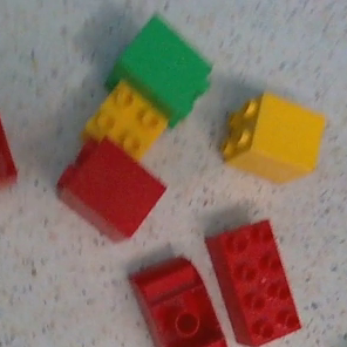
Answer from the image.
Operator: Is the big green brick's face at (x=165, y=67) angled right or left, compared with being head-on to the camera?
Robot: right
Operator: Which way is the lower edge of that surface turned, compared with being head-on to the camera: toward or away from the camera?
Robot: toward
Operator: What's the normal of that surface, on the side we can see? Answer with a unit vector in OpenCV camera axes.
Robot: (0.33, -0.20, -0.92)
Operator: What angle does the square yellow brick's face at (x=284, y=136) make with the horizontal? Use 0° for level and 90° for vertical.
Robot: 1 degree
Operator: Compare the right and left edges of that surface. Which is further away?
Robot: right
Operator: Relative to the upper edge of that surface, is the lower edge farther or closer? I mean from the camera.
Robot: closer
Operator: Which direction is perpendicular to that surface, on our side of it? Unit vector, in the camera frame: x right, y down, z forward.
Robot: (0.33, -0.21, -0.92)
